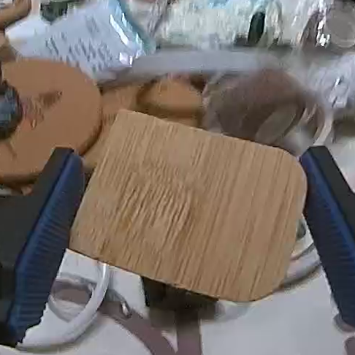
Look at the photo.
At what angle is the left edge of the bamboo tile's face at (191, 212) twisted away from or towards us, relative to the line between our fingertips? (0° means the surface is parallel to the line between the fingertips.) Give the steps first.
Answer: Normal (right, down, forward): x=-0.05, y=-0.27, z=-0.96
Line between the fingertips: x=1.00, y=0.01, z=0.00
Result: 2 deg away
